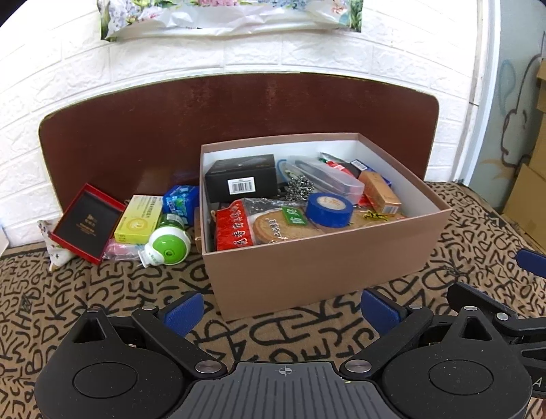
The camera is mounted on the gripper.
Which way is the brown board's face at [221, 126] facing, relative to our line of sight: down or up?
down

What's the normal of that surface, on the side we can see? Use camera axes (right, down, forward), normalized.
x=0.23, y=0.51, z=-0.83

